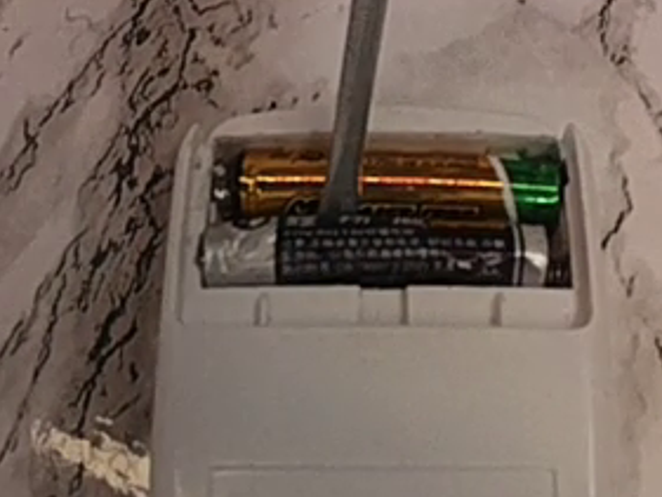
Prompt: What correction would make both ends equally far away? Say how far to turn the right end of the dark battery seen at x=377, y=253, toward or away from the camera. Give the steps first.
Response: Ends: right x=553, y=257; left x=201, y=257
Axis, left to right (right, down, forward): x=1.00, y=-0.01, z=-0.06
Result: 0°.

